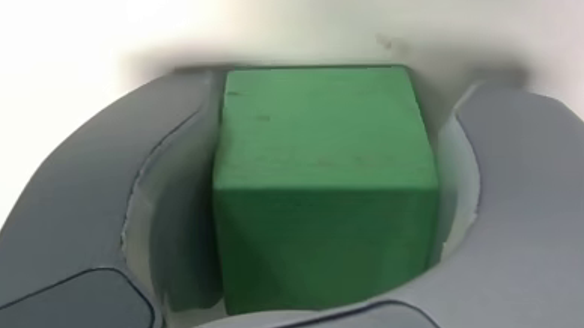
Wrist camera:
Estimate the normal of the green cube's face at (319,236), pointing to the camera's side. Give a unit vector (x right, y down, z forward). (0.02, 0.55, -0.84)
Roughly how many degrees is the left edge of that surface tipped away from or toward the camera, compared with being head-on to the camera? 4° toward
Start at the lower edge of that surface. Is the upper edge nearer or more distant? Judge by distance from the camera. nearer
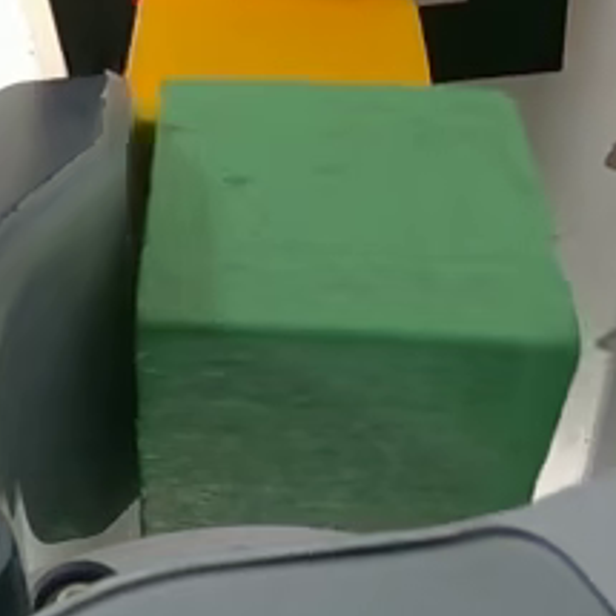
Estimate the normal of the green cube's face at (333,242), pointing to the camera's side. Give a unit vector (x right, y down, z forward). (0.09, -0.62, -0.78)
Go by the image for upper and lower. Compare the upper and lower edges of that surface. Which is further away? upper
